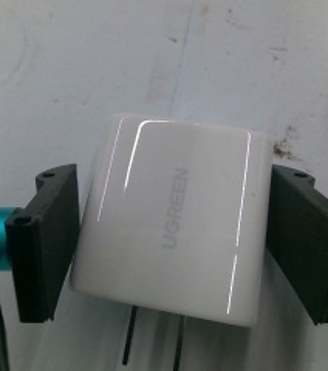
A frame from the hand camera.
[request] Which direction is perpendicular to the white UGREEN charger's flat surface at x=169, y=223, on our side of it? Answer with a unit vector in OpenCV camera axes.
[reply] (0.01, -0.26, -0.97)
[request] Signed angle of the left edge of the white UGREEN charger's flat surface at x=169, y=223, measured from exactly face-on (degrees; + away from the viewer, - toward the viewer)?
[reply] -2
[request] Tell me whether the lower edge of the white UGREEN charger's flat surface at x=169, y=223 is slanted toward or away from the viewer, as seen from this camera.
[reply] Toward
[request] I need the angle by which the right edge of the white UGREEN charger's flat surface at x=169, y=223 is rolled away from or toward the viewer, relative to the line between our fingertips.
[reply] 3 degrees toward
